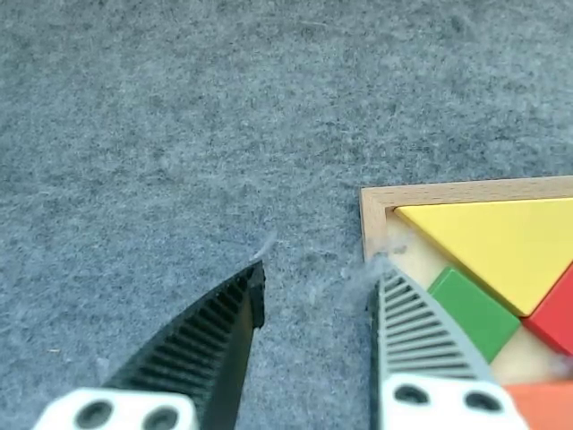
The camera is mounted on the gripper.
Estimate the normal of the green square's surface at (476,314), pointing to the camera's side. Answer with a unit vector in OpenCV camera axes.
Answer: [-0.04, -0.23, -0.97]
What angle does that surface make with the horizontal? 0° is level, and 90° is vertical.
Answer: 1°
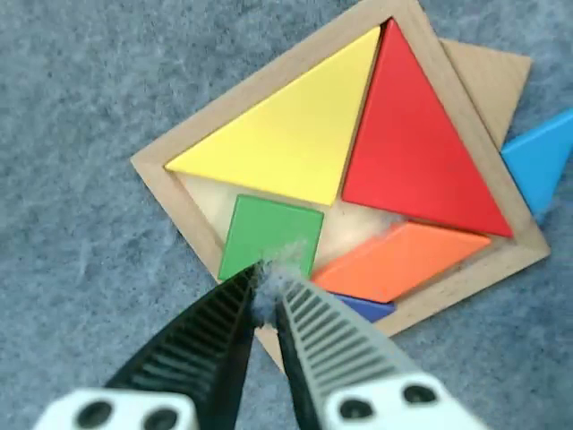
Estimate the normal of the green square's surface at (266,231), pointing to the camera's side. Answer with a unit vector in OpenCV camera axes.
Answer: [-0.05, 0.21, -0.98]
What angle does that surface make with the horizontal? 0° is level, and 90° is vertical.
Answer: 2°
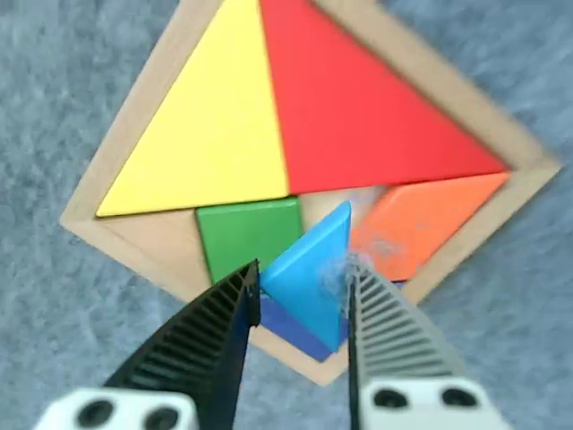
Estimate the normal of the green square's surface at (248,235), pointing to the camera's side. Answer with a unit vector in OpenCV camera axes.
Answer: [-0.06, 0.41, -0.91]
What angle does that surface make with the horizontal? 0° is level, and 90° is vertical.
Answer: 2°
